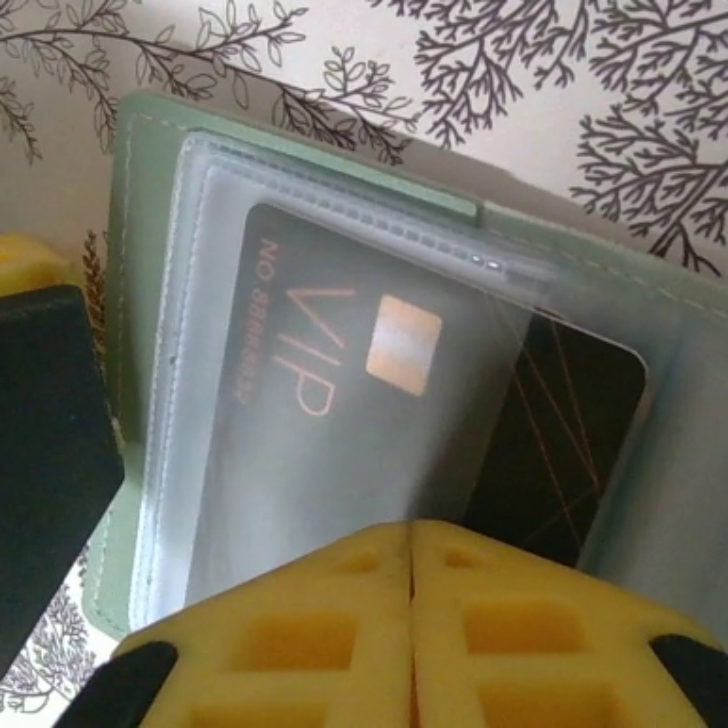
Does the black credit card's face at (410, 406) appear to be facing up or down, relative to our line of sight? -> down
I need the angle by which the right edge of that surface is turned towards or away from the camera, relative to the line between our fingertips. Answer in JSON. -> {"direction": "towards", "degrees": 31}
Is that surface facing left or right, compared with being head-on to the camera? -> left
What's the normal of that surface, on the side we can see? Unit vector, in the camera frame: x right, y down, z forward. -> x=-0.56, y=0.27, z=-0.78
